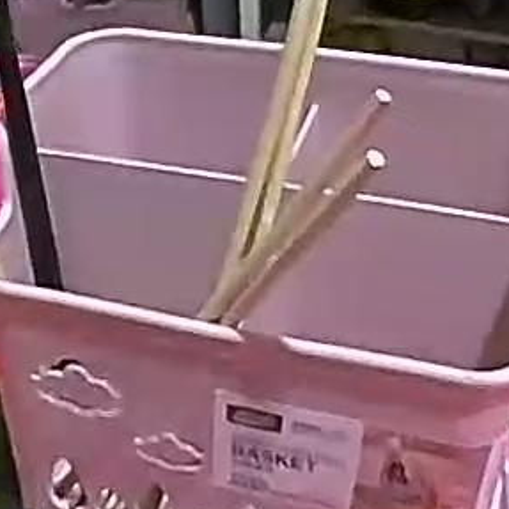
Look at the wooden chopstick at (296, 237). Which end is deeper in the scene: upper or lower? The lower end
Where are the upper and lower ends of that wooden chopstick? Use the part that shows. (377, 150) and (213, 323)
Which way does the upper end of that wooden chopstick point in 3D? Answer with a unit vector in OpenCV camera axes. [0.46, -0.50, -0.73]
